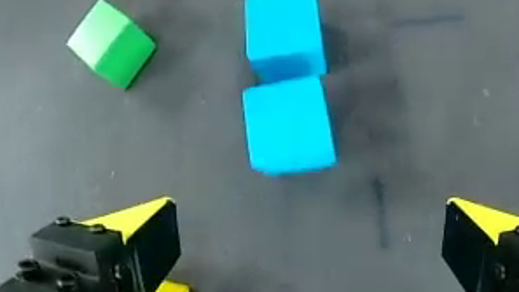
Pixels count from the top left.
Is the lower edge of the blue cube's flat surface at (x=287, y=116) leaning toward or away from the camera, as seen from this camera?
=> toward the camera
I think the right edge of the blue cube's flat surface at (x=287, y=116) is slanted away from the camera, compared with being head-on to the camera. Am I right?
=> no
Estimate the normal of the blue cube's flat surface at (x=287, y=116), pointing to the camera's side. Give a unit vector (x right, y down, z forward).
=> (-0.24, -0.19, -0.95)
